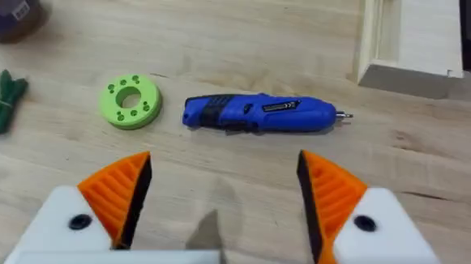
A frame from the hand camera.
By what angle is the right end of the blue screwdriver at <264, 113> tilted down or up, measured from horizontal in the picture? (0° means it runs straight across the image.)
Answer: down by 2°
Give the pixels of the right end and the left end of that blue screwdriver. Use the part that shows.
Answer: <353, 117> and <182, 110>
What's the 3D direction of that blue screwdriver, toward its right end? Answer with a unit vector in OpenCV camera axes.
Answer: (1.00, 0.05, -0.08)
